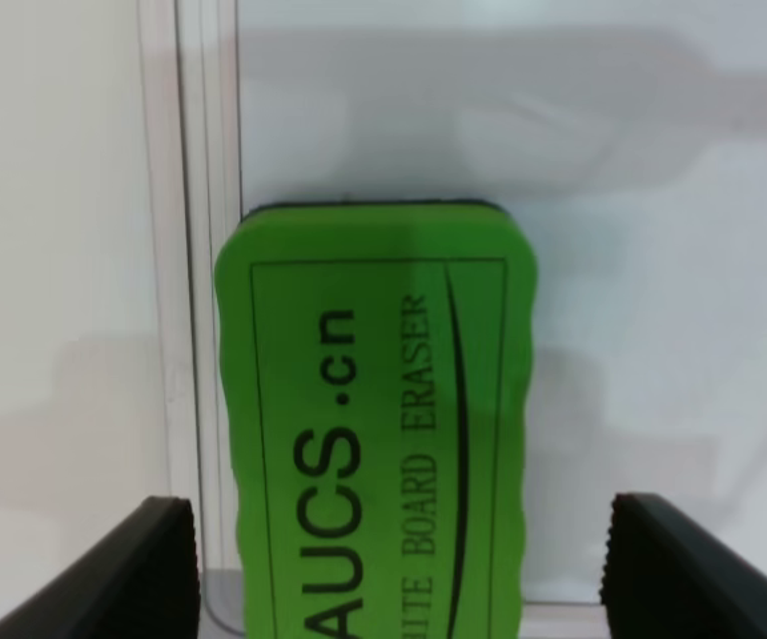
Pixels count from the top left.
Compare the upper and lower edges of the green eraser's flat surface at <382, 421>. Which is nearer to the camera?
Upper.
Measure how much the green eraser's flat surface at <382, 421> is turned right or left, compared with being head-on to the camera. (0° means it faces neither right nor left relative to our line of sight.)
0 degrees.
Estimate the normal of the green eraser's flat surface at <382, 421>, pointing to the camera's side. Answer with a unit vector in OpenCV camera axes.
(0.00, 0.36, -0.93)
